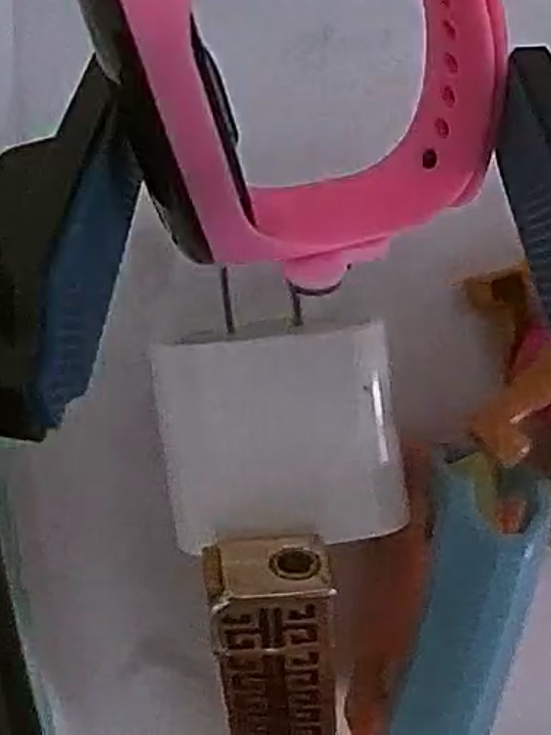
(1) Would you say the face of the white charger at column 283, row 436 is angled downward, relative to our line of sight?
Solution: Yes.
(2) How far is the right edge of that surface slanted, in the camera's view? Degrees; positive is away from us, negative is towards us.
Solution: 6
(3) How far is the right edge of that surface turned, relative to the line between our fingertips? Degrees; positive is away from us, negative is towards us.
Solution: 6
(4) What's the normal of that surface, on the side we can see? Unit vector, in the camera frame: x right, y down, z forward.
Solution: [0.09, 0.18, -0.98]
